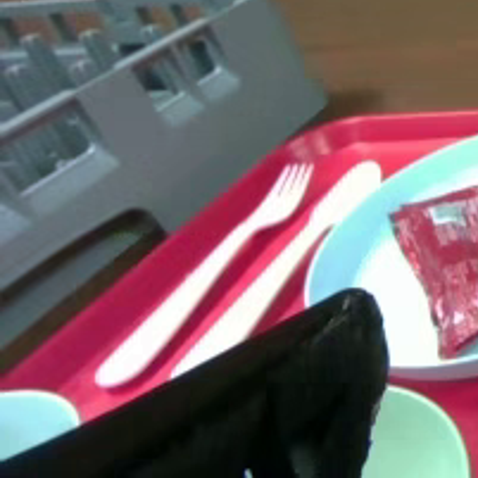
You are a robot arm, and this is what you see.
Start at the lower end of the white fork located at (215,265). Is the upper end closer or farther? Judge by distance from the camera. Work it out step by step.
Ends: upper (310,165); lower (100,386)
Axis, lower to upper (right, down, forward): (0.50, -0.62, 0.60)
Result: Farther.
